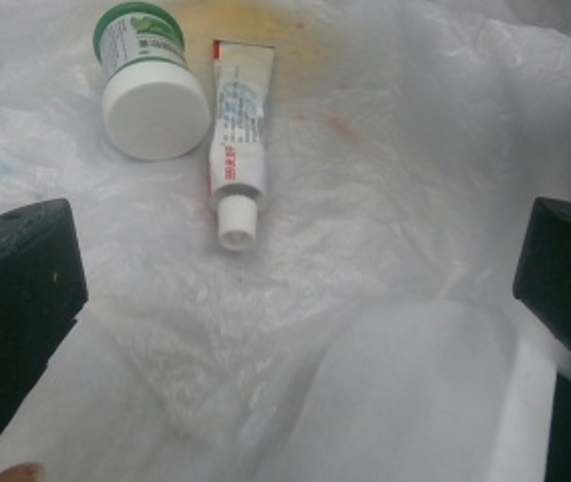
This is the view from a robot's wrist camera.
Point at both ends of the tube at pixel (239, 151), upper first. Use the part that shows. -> (244, 43) and (234, 250)
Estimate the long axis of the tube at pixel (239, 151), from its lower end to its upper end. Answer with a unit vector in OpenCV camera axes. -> (-0.03, -0.80, 0.59)
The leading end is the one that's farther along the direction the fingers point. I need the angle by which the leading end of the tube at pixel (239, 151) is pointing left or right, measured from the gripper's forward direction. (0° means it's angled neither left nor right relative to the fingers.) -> Left by 2°.
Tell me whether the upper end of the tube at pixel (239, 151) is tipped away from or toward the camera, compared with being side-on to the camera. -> Away.
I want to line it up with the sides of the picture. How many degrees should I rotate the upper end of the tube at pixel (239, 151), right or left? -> Turn it left by 3°.
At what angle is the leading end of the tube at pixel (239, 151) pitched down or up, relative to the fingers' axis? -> Up by 36°.
